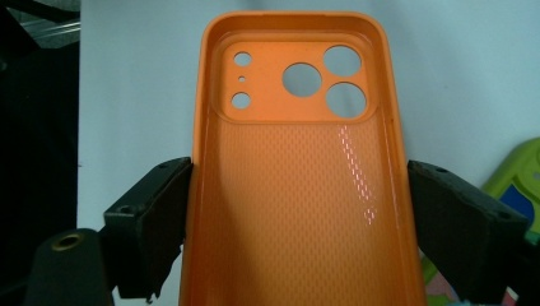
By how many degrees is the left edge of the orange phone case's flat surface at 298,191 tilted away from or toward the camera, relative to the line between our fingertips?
0 degrees

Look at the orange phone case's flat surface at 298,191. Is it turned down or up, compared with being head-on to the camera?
up

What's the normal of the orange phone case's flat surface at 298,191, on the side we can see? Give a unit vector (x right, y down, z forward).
[0.01, -0.31, -0.95]

